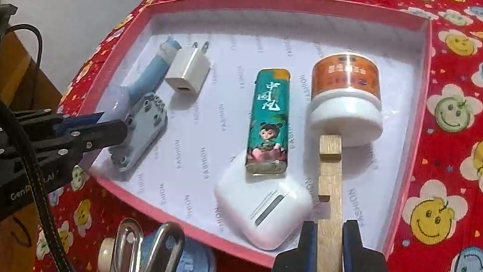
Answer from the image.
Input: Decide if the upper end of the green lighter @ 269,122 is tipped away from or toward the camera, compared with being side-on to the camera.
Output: Away from the camera.
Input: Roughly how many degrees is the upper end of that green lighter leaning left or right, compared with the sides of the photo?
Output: Right by 6°.
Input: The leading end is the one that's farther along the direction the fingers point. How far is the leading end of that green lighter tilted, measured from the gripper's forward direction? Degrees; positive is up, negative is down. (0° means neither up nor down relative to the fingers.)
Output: 43
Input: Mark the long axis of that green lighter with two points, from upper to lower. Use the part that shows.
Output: 275,68 and 264,176
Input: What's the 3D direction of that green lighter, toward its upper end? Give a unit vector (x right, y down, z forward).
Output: x=0.13, y=-0.79, z=0.60
